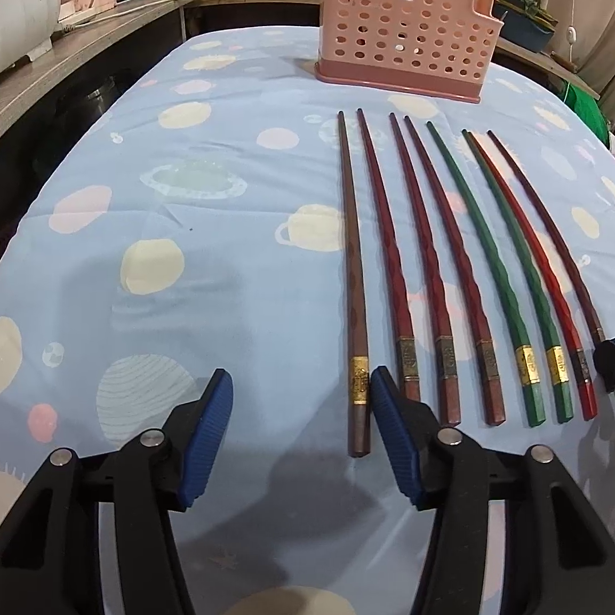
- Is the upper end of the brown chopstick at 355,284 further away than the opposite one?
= yes
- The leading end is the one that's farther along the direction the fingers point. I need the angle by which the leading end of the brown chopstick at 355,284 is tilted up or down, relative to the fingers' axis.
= up by 43 degrees
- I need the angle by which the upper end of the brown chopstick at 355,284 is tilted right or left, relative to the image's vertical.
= left by 3 degrees
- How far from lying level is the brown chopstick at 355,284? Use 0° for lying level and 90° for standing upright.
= 0 degrees
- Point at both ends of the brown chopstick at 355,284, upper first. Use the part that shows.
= 340,111 and 358,457
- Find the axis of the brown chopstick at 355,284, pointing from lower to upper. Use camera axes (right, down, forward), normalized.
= (0.03, -0.88, 0.48)
